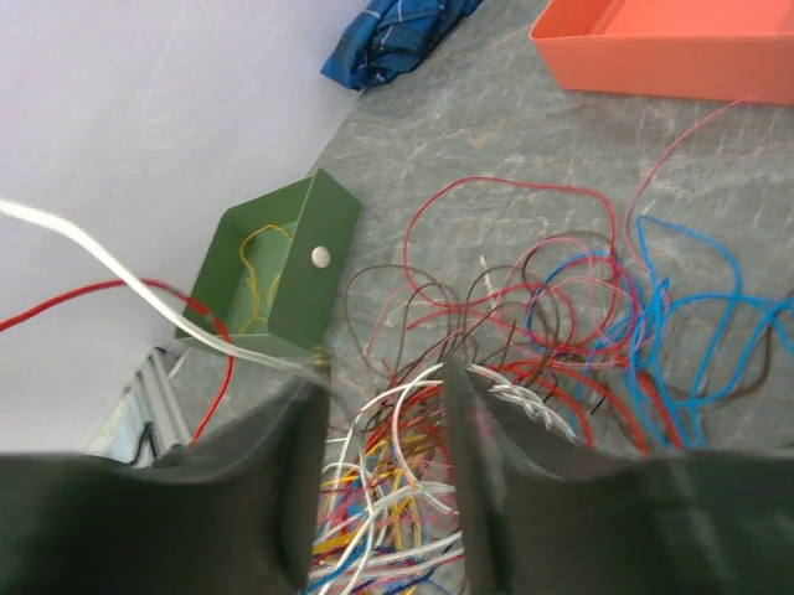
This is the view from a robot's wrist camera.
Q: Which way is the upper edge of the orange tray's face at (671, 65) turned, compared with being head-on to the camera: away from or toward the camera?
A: Toward
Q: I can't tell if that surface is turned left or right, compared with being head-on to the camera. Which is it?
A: Left
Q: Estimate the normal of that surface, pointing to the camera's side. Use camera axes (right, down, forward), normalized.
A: (-0.55, 0.84, 0.01)
